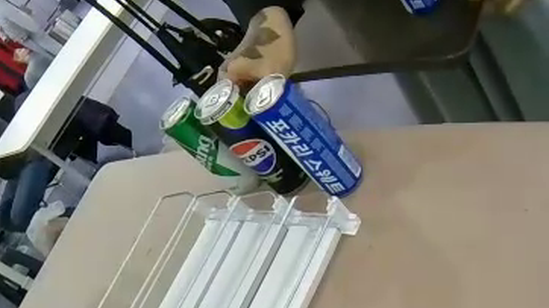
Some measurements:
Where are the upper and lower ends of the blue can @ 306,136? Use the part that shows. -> 257,84 and 352,190
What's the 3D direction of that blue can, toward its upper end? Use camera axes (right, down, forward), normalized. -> [-0.62, -0.64, -0.45]
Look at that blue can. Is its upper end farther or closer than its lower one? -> Closer.
